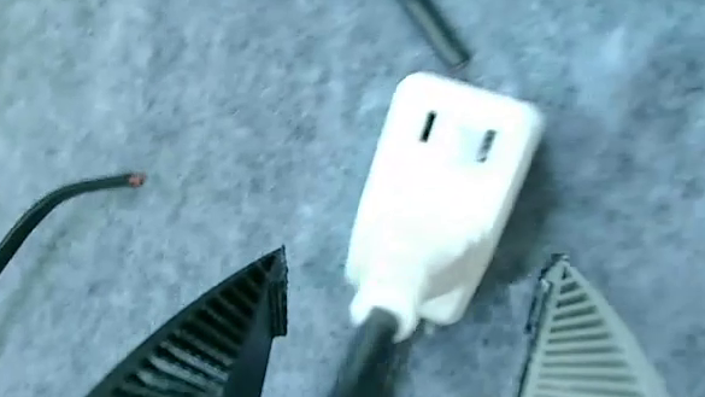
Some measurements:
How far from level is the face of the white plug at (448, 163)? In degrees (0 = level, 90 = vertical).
3 degrees
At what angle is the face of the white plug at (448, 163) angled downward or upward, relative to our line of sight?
Downward by 3 degrees
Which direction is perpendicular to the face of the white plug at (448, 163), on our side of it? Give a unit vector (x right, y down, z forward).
[-0.26, 0.11, -0.96]
